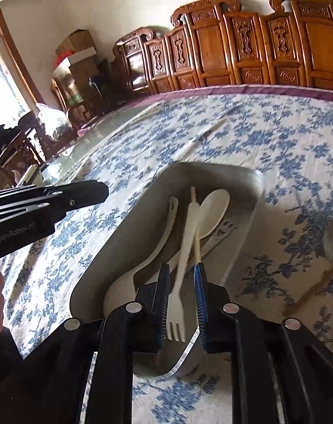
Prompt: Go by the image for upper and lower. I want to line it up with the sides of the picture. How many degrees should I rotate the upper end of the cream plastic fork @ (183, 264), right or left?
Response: turn it 11 deg left

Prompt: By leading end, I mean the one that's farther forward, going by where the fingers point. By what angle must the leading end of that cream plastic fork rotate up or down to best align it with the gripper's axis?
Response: turn it 39 deg down

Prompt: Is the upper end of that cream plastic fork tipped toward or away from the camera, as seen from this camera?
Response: away from the camera

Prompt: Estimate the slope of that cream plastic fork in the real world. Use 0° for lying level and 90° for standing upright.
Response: 2 deg

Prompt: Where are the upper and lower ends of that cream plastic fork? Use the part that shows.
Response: (197, 187) and (168, 339)

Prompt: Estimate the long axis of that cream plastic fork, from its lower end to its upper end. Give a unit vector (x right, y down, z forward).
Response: x=0.22, y=-0.77, z=0.60

